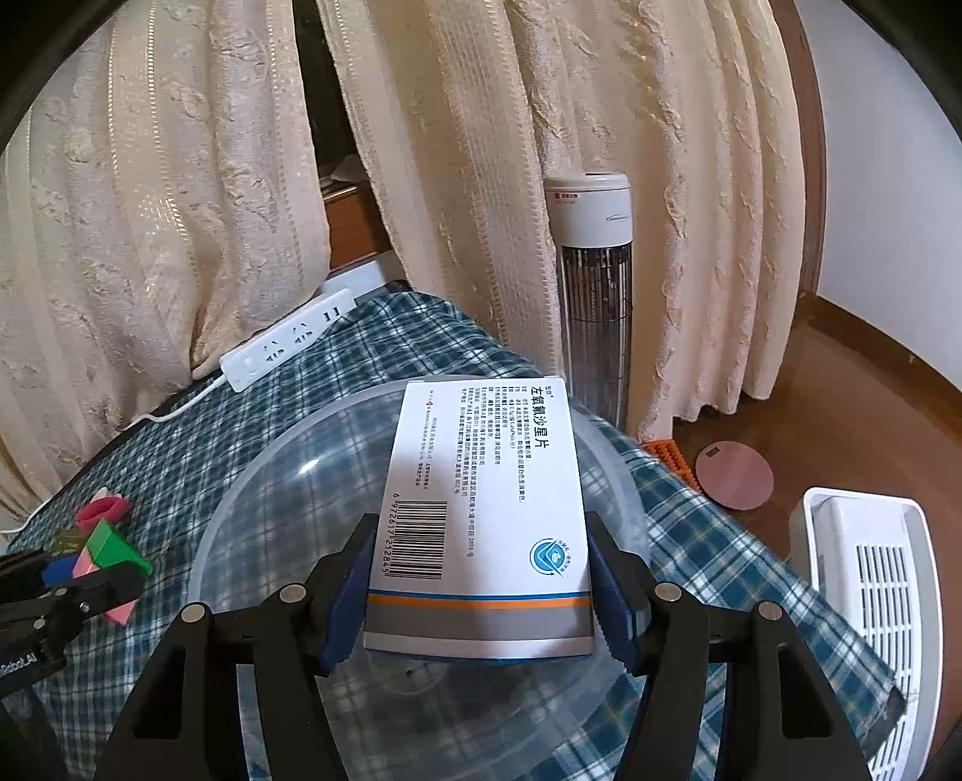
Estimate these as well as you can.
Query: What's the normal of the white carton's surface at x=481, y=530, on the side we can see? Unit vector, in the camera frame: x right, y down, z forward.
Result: (-0.08, -0.68, -0.73)
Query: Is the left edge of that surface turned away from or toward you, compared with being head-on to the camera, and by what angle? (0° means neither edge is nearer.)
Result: 5 degrees away from me
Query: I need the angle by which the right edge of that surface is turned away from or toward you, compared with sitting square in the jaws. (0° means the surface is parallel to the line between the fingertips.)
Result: 5 degrees toward me
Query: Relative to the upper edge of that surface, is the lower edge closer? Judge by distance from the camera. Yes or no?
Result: yes
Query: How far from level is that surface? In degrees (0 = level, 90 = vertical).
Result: 13 degrees
